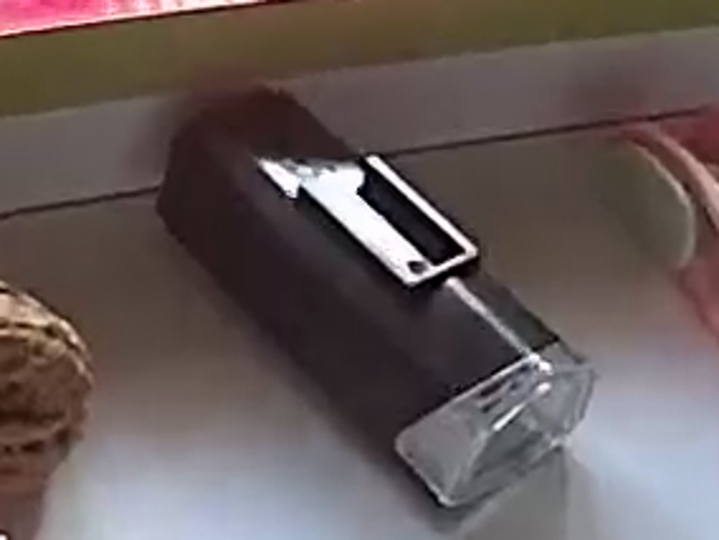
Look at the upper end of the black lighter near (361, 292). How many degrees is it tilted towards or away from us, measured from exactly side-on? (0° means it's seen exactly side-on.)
Away from us by 26 degrees

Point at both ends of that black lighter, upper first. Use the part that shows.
(189, 107) and (533, 477)

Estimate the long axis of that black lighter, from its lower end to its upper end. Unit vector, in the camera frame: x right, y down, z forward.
x=-0.61, y=-0.65, z=0.44

